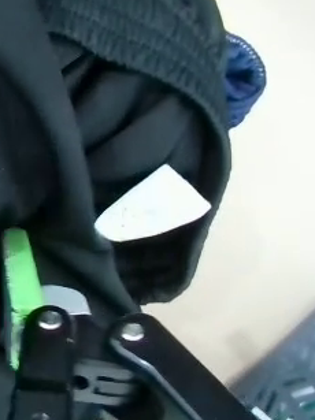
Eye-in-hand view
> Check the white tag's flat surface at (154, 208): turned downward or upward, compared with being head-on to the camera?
Down
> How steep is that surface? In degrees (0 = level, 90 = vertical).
13°
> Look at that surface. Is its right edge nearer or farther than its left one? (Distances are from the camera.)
Farther
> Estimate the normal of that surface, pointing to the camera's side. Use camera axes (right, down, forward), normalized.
x=0.41, y=0.49, z=-0.77
